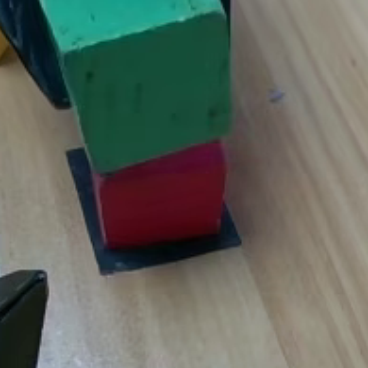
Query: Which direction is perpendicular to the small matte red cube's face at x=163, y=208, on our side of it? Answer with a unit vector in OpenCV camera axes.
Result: [0.21, 0.79, -0.58]
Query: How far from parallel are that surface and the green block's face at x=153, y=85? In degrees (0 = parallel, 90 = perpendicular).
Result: 10 degrees
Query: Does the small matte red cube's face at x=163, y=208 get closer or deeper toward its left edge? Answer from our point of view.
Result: closer
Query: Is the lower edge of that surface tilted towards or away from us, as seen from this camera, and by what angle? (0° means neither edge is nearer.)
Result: 55 degrees away from us
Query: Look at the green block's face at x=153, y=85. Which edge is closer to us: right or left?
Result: the left edge
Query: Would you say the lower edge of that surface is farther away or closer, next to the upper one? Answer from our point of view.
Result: farther away
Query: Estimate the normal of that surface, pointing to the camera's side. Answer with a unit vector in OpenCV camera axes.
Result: [0.32, 0.68, -0.66]
